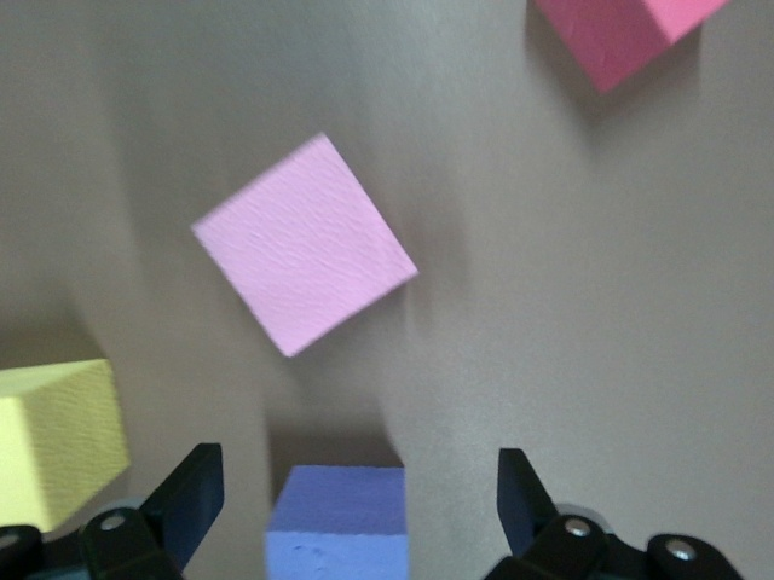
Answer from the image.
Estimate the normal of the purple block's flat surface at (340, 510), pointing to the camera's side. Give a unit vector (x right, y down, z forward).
(0.02, -0.99, -0.11)
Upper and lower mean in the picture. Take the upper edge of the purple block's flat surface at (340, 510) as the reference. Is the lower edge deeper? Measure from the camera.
no
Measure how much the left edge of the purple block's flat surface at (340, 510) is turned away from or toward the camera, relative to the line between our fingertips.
2 degrees toward
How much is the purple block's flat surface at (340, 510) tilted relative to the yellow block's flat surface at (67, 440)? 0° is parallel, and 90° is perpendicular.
81 degrees
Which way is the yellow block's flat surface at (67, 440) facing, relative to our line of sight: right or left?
right
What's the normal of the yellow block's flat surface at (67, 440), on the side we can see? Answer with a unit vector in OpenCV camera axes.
(0.99, -0.14, -0.04)
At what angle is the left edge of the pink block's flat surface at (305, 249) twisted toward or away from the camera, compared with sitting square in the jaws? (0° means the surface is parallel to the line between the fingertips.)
1 degree toward
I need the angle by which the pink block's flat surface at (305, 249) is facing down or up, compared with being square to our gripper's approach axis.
3 degrees down
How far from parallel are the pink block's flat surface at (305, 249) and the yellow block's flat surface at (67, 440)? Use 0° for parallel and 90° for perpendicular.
88 degrees
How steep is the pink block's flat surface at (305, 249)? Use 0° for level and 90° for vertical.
2 degrees
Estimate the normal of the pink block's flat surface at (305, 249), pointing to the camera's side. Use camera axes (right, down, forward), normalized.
(0.01, 0.14, -0.99)
